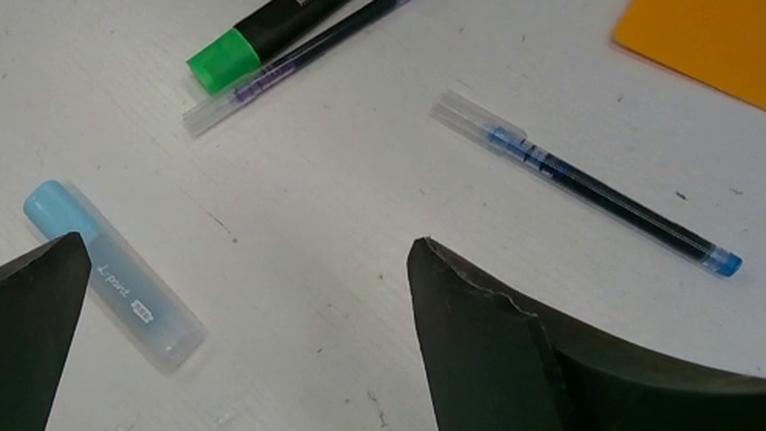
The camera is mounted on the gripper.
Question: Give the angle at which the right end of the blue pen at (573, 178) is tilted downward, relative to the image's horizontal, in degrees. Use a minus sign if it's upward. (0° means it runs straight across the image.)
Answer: 30

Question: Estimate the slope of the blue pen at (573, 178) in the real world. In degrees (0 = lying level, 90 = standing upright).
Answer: 2 degrees.

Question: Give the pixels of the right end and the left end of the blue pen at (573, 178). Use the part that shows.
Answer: (735, 272) and (438, 100)

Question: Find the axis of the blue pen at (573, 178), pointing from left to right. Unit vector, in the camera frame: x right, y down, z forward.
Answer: (0.80, 0.56, -0.23)

